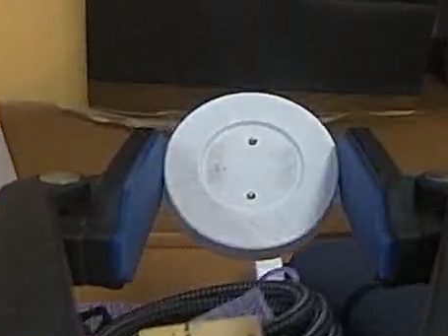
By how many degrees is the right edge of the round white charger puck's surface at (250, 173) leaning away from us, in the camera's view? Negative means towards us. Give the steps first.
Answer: Normal (right, down, forward): [-0.07, -0.39, -0.92]
Result: -2
